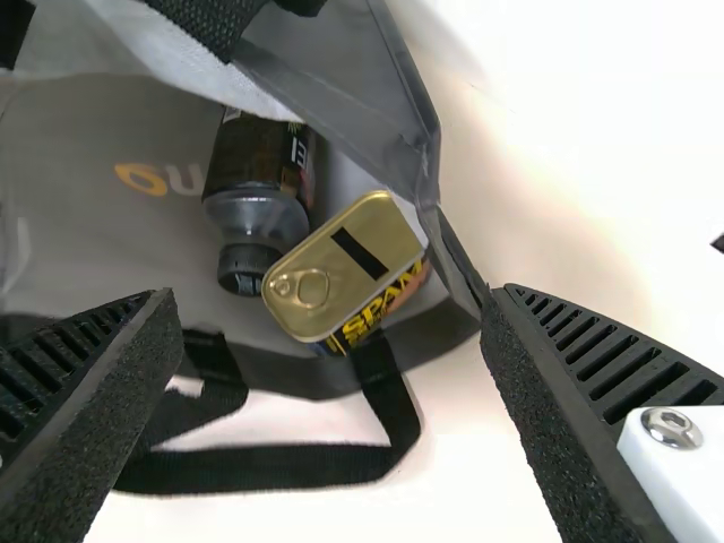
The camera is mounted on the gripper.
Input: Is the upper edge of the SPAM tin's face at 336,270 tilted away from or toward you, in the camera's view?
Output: away from me
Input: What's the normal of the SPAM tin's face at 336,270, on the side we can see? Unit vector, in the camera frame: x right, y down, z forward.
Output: x=-0.09, y=-0.45, z=-0.89
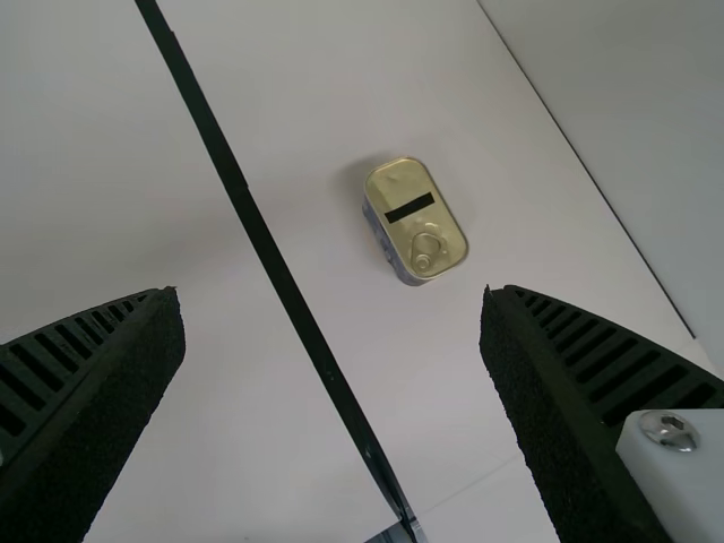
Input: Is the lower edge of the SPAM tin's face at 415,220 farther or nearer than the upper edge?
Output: nearer
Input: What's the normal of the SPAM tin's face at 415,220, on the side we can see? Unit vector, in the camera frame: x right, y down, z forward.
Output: x=0.06, y=-0.20, z=-0.98
